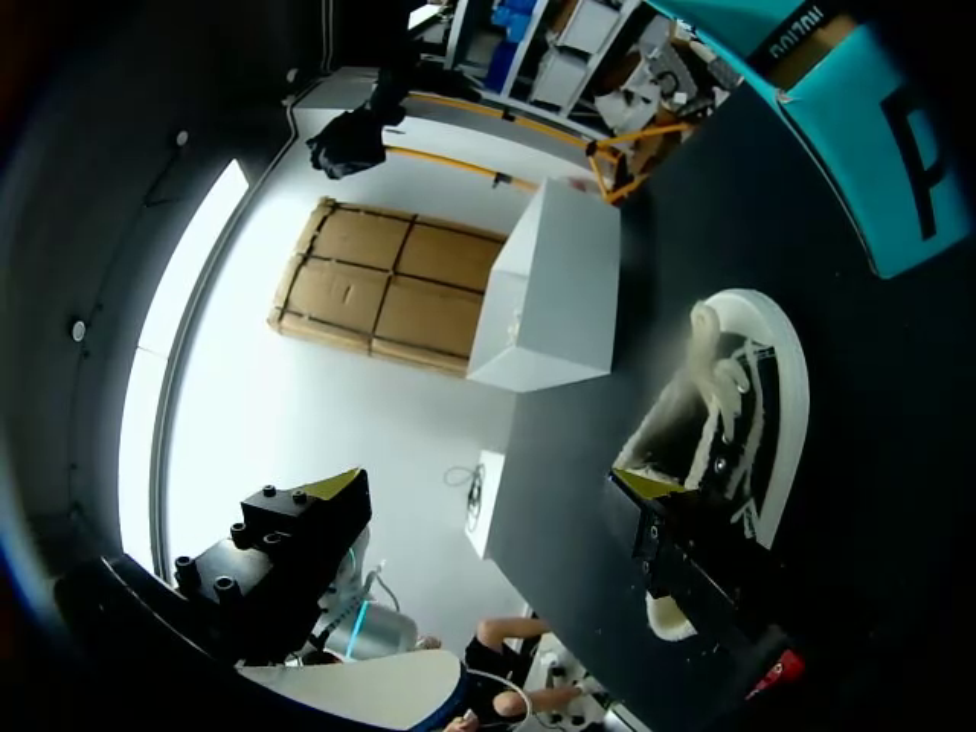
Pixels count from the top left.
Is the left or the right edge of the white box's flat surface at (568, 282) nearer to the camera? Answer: left
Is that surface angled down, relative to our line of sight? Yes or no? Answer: no
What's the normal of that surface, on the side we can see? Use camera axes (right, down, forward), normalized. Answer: (0.24, -0.13, -0.96)
